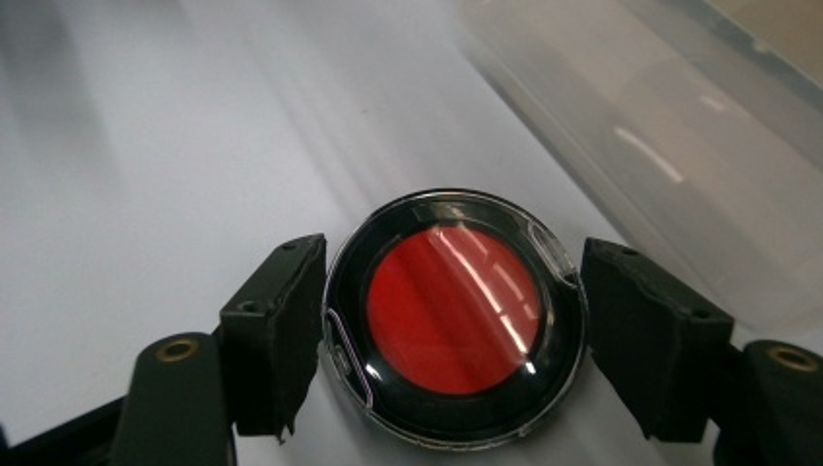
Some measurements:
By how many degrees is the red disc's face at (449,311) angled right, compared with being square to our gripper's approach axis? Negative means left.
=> -3
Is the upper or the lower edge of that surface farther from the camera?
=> the upper edge
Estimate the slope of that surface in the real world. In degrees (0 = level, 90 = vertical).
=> 4°
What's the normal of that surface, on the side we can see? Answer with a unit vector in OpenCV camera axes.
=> (-0.03, -0.36, -0.93)
